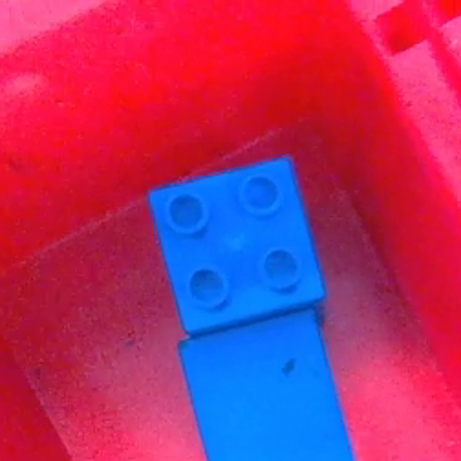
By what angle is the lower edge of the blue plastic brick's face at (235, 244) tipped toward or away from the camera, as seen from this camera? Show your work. Normal (right, down, forward): (-0.13, -0.25, -0.96)
Result: toward the camera by 14°
